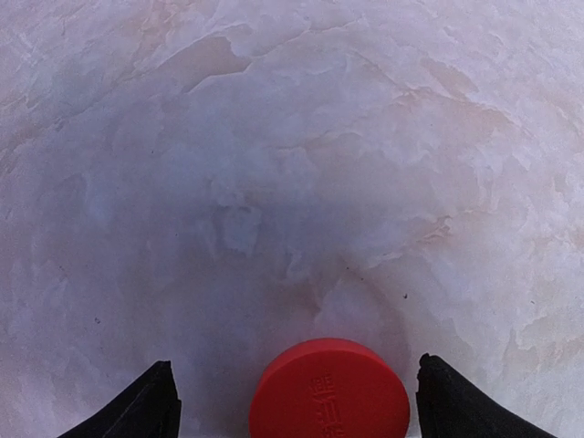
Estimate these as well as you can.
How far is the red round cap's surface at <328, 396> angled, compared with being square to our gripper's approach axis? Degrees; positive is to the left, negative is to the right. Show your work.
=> Normal (right, down, forward): (-0.04, -0.20, -0.98)
Fingers: (0.00, -0.44, 0.90)
Result: 2
